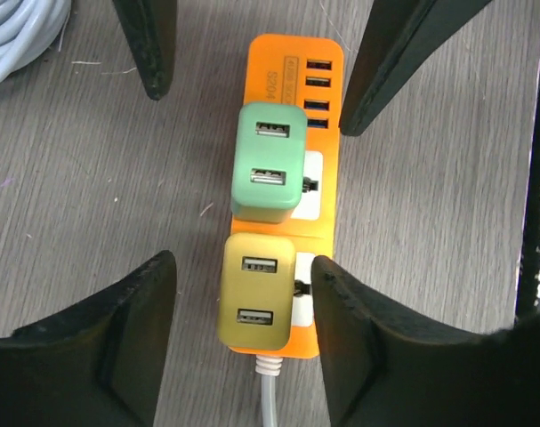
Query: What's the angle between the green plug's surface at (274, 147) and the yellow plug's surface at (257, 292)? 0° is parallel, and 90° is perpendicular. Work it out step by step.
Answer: Normal (right, down, forward): [0.06, -0.08, -1.00]
Other normal: [0.05, -0.17, -0.98]
Result: 5°.
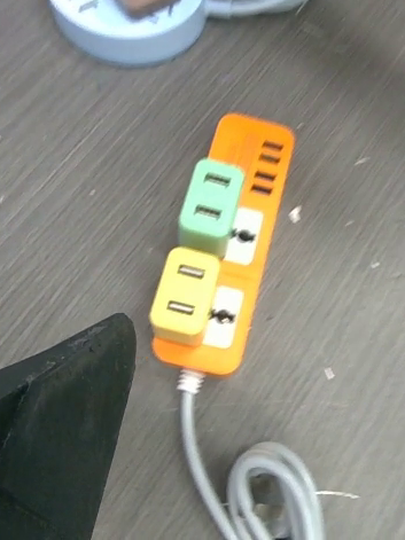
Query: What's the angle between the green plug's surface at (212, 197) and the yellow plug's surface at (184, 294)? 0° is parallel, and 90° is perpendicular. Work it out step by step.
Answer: Normal (right, down, forward): [-0.01, -0.27, -0.96]
Other normal: [0.02, -0.24, -0.97]
Result: 2°.
